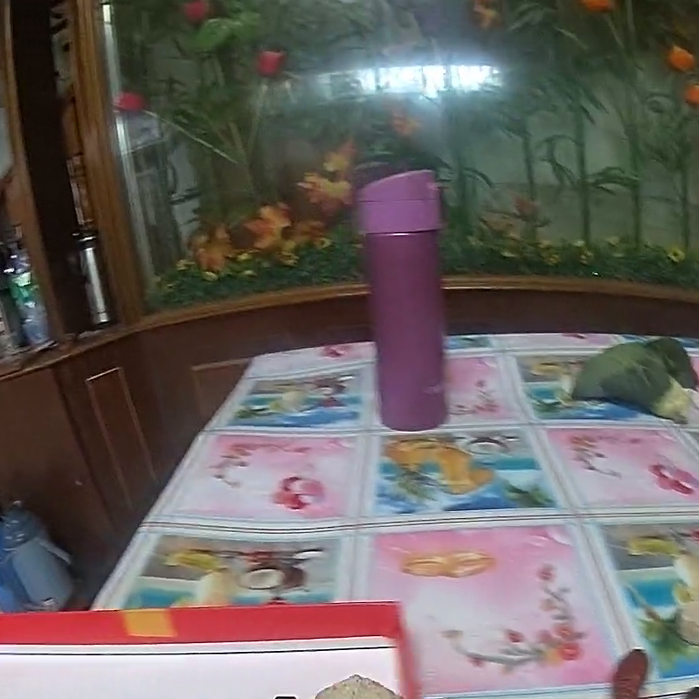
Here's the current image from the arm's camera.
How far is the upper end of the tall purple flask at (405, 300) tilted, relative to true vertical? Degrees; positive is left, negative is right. -1
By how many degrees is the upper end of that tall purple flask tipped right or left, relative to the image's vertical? 3 deg left
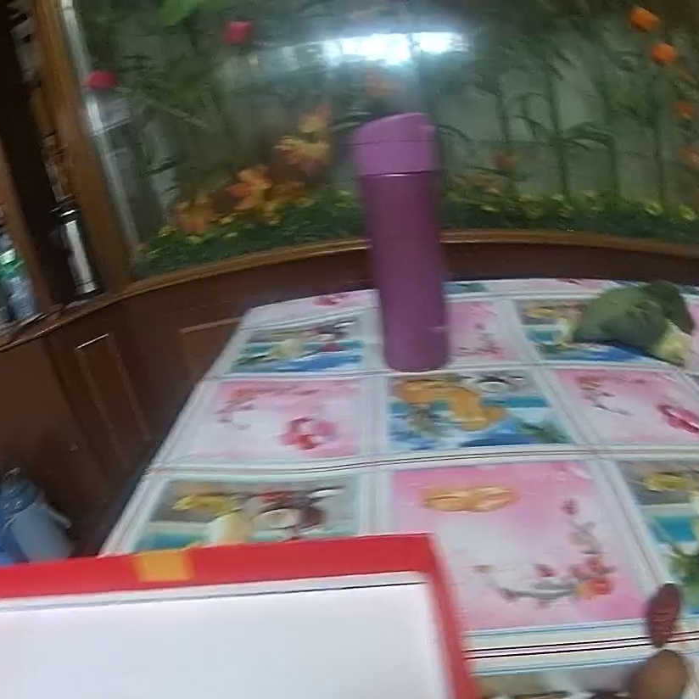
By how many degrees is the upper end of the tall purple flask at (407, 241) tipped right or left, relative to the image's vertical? 7 deg left
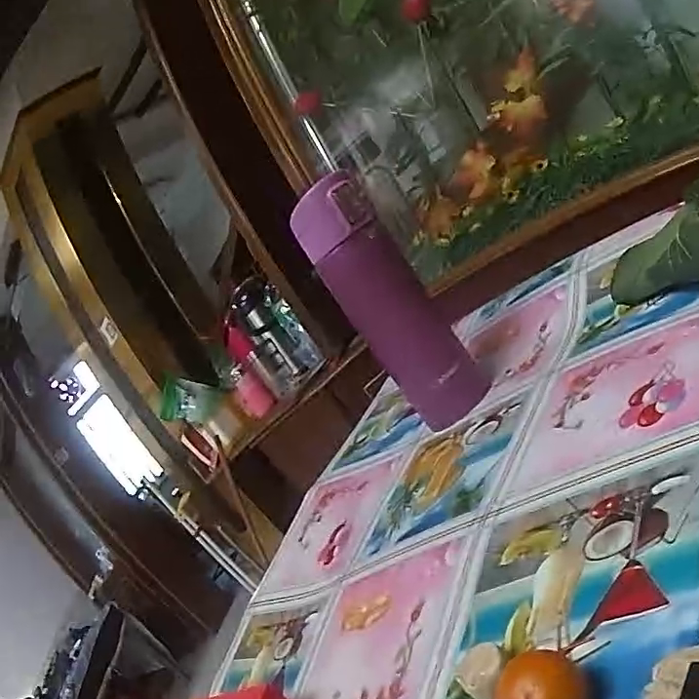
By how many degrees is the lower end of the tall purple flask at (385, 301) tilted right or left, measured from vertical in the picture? 33 deg right
